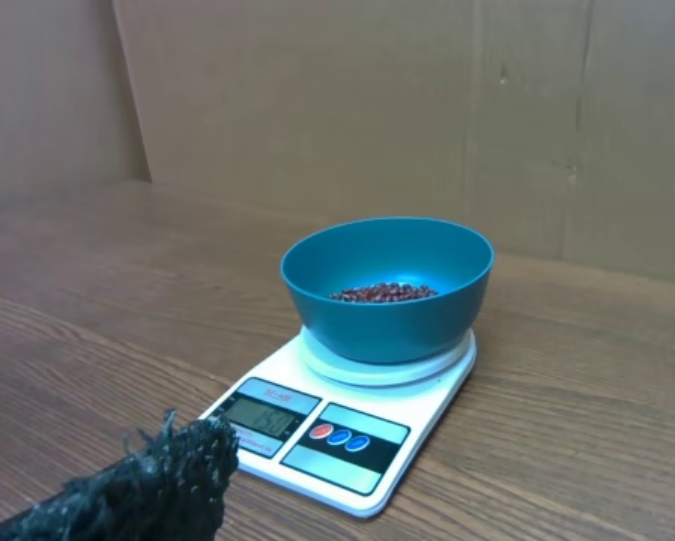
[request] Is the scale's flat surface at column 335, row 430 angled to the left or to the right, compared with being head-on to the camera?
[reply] to the left
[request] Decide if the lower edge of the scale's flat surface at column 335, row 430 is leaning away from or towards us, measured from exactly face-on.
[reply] towards us
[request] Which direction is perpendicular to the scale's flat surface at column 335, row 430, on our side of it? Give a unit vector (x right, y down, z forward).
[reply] [-0.16, -0.85, -0.50]
